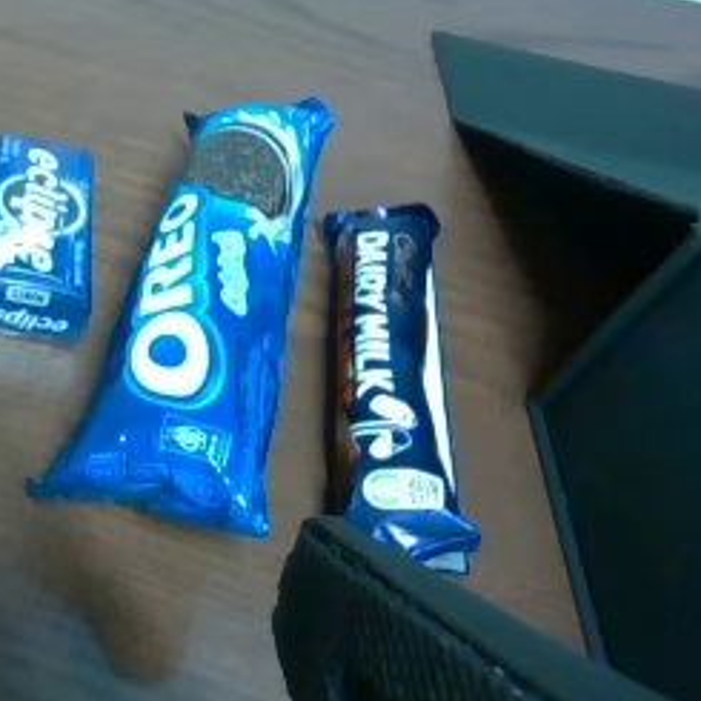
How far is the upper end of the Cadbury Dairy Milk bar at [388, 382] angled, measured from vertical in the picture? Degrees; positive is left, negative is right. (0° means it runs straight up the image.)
4
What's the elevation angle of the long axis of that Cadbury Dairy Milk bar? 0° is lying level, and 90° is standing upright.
2°
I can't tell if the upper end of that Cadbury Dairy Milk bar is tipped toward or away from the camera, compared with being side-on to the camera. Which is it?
away from the camera
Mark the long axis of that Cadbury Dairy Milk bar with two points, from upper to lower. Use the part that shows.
[375, 208] and [401, 566]
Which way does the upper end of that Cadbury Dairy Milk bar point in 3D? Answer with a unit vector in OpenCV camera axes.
x=-0.01, y=-0.74, z=0.67
